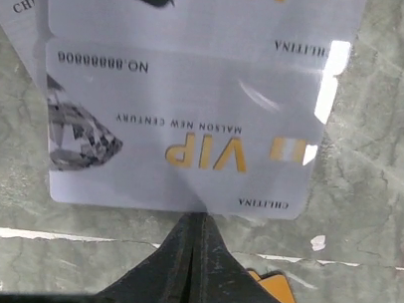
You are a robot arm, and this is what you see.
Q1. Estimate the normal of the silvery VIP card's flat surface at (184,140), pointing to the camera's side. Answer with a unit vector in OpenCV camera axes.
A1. (0.06, 0.44, -0.89)

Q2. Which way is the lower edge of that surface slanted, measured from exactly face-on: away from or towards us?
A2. away

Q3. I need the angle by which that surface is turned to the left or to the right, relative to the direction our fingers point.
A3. 6 degrees right

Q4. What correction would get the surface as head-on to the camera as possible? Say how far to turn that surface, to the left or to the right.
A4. turn it 1 degree left

